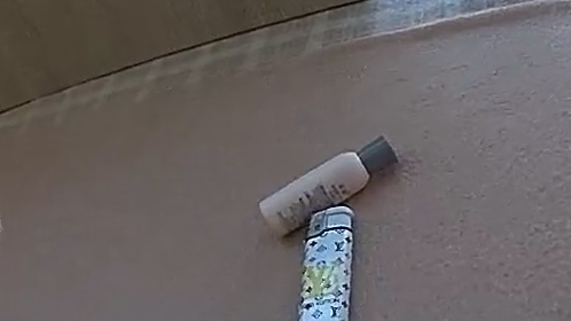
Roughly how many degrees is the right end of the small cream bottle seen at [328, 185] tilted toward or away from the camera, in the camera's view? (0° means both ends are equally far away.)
2 degrees away.
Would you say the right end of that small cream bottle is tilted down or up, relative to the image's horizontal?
Up.
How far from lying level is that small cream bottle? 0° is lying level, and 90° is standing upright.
4 degrees.
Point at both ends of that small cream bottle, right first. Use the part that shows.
[392, 148] and [264, 221]
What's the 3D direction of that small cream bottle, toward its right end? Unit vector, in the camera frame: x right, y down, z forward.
x=0.87, y=-0.49, z=0.00
